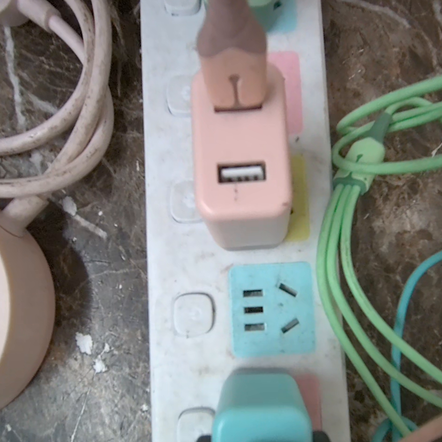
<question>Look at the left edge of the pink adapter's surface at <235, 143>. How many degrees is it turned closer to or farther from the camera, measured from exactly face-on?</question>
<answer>6° farther</answer>
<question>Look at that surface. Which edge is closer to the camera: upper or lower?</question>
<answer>lower</answer>
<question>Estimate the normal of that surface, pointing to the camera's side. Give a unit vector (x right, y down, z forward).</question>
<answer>[-0.14, -0.21, -0.97]</answer>
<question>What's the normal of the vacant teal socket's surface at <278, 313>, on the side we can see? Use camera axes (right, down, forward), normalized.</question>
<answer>[-0.10, -0.22, -0.97]</answer>
